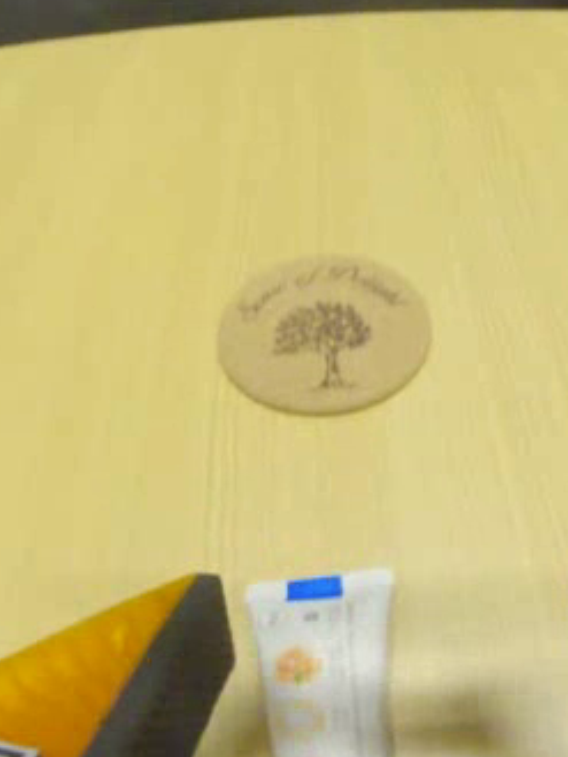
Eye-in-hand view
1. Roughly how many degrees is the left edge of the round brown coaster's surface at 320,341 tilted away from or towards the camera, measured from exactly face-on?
3 deg away
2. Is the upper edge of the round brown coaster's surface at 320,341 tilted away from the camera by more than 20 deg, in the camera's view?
yes
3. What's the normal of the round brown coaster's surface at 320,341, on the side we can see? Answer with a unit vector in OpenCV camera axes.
(-0.09, -0.58, -0.81)
